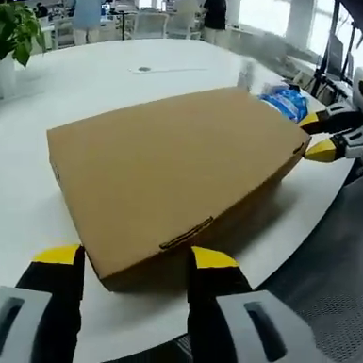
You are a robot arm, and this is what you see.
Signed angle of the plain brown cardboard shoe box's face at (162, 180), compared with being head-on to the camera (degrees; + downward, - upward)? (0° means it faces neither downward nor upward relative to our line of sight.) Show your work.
Normal (right, down, forward): x=0.16, y=-0.62, z=-0.77
Result: -39

